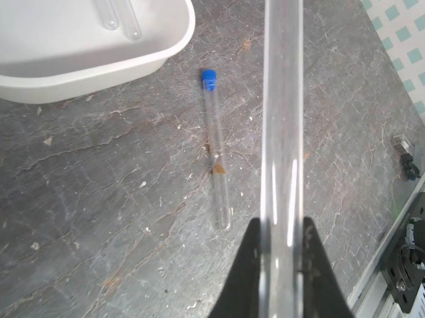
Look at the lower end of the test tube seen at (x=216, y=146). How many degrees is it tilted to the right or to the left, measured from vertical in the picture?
Right by 6°.
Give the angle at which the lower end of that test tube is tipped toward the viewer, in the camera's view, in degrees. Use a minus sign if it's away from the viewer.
12
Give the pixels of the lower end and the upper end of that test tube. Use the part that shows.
(x=225, y=230) and (x=208, y=69)
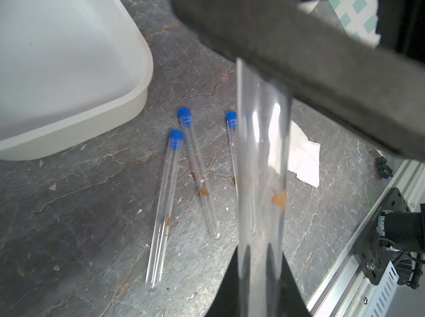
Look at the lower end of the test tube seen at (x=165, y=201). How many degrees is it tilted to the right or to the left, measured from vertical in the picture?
Left by 9°.
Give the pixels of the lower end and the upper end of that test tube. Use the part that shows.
(x=152, y=290) and (x=176, y=129)
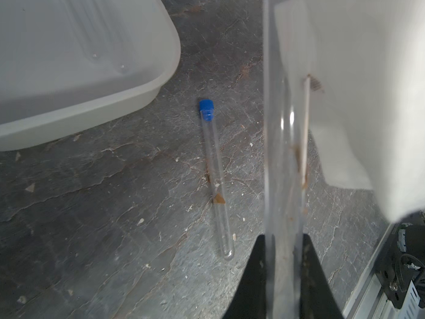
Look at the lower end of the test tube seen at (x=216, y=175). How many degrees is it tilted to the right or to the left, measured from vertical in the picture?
Right by 8°.
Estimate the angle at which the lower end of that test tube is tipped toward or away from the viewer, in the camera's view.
Toward by 5°.
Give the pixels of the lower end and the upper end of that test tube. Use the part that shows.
(x=227, y=260) and (x=206, y=99)
